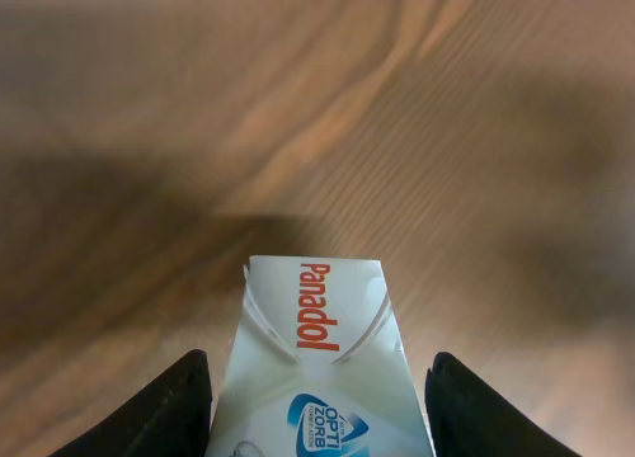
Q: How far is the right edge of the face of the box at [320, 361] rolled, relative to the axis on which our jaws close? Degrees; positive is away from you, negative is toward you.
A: -4
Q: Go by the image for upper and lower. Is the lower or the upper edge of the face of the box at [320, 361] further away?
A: Upper
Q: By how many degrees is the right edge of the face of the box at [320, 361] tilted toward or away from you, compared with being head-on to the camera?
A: 5 degrees toward
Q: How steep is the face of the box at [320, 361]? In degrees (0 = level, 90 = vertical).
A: 48 degrees
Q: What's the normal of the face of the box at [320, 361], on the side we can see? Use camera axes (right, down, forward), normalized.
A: x=-0.07, y=-0.83, z=-0.55
